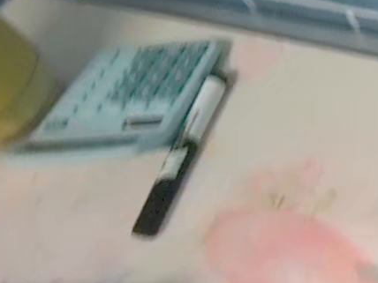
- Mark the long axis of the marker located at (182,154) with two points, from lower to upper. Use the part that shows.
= (143,237) and (220,76)
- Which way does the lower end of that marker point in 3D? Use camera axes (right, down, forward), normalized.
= [-0.37, 0.86, -0.34]
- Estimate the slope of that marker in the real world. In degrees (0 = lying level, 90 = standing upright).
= 4 degrees
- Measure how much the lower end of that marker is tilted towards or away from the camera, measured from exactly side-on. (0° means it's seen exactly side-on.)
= 19 degrees towards the camera
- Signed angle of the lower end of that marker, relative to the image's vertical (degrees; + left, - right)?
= 26
